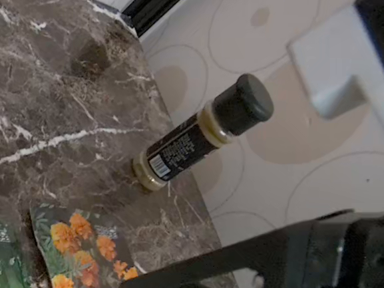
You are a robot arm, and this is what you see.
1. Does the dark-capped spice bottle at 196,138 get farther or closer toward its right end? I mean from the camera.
Closer
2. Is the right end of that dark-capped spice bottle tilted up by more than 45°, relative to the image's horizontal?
No
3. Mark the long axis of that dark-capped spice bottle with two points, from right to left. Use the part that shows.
266,89 and 137,179
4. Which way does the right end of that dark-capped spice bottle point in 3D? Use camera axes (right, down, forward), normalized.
(0.77, -0.51, -0.38)
